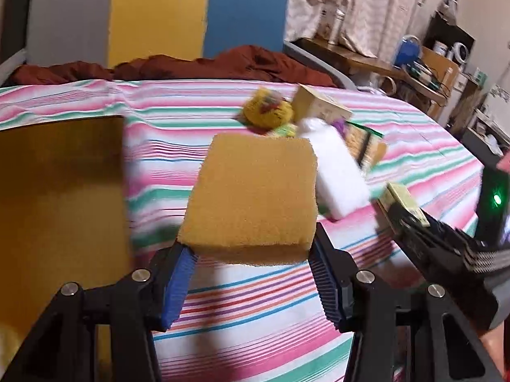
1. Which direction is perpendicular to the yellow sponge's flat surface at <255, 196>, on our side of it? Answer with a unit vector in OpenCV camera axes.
x=-0.03, y=-0.59, z=-0.81
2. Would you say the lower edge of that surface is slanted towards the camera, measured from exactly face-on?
Yes
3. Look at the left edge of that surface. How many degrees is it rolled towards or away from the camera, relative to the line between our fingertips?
Away by 3°
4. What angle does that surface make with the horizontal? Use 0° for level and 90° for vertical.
14°
